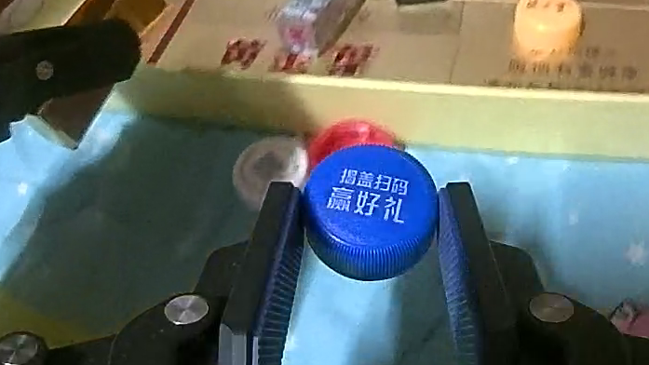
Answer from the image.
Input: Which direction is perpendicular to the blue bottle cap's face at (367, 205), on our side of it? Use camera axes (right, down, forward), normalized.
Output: x=-0.03, y=-0.56, z=-0.83
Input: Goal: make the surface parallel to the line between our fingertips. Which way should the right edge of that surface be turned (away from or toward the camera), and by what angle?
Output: turn it 2 degrees toward the camera
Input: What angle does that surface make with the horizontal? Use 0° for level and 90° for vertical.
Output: 9 degrees
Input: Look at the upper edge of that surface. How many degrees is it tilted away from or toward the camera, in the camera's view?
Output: 32 degrees away from the camera
